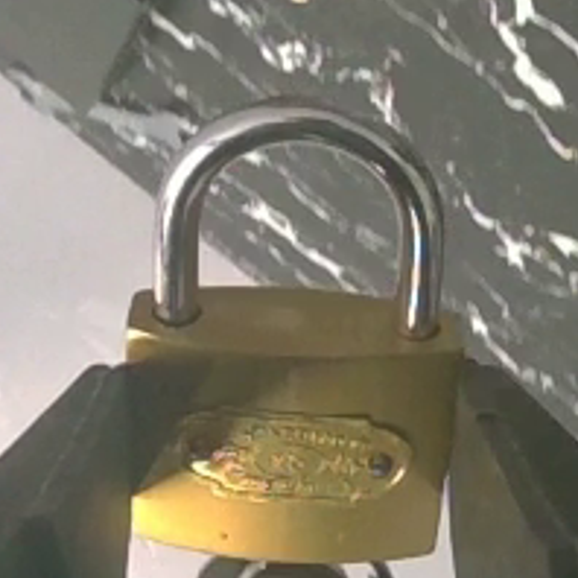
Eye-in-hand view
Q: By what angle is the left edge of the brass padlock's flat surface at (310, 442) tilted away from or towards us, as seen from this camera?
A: 1° away from us
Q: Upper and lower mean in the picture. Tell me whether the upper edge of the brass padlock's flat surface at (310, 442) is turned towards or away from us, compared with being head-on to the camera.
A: towards us
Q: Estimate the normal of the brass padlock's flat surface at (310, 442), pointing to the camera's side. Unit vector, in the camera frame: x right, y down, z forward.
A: [-0.03, 0.44, -0.90]
